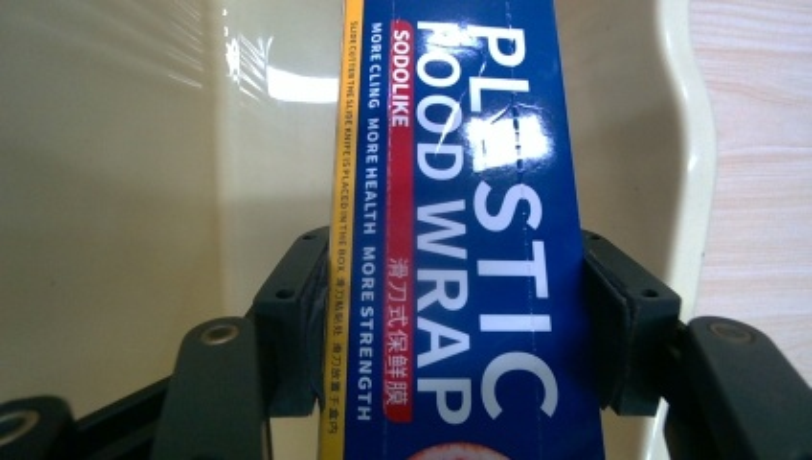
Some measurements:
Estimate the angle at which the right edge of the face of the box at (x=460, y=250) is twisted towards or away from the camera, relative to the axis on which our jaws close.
3 deg away.
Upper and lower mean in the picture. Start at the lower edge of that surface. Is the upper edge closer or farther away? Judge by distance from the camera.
Farther away.
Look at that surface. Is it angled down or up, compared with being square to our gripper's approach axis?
Up.
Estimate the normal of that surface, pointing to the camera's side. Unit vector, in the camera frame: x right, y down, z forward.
x=0.05, y=-0.24, z=-0.97
